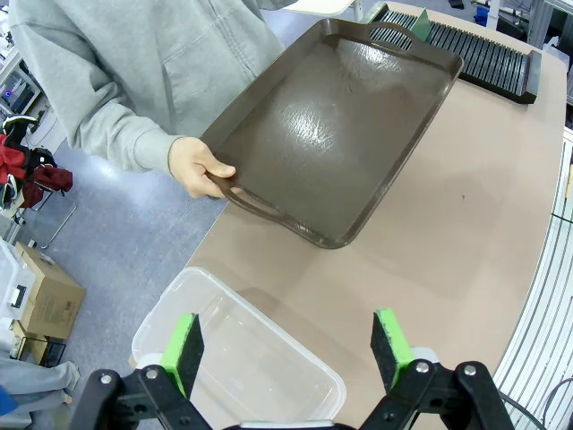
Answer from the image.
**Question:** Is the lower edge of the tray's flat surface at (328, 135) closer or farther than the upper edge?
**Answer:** closer

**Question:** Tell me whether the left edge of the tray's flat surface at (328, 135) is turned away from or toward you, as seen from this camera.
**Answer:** away

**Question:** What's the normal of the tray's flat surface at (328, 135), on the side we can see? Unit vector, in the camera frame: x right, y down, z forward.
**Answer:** (-0.34, -0.36, -0.87)

